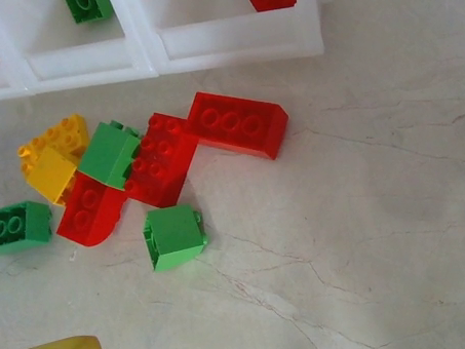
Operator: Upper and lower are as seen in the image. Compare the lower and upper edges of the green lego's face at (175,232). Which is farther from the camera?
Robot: the upper edge
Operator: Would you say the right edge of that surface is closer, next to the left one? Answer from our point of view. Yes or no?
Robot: no
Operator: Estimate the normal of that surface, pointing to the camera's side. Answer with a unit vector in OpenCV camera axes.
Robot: [0.26, -0.54, -0.80]
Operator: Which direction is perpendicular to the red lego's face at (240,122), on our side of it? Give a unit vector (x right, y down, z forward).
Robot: [-0.51, -0.21, -0.83]
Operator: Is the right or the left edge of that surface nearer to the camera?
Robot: the right edge
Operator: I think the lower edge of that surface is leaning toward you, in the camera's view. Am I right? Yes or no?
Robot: yes
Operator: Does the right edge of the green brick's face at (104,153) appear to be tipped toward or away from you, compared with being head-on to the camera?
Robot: toward me
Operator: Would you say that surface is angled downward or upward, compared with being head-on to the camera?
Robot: upward
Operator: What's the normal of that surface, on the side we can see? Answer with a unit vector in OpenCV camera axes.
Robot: [-0.45, -0.27, -0.85]
